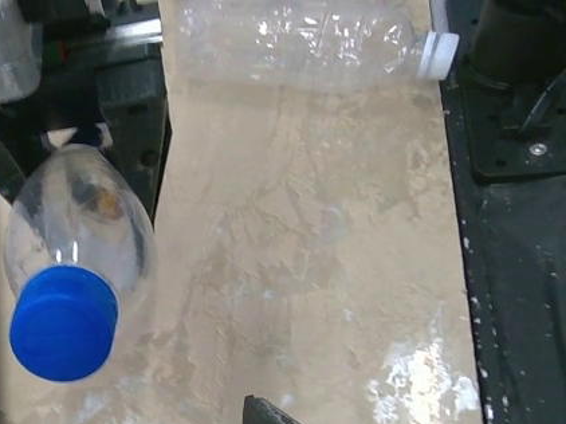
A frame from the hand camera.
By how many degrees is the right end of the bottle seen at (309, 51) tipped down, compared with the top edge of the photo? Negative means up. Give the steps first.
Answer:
Ends: right (455, 54); left (178, 49)
Result: 1
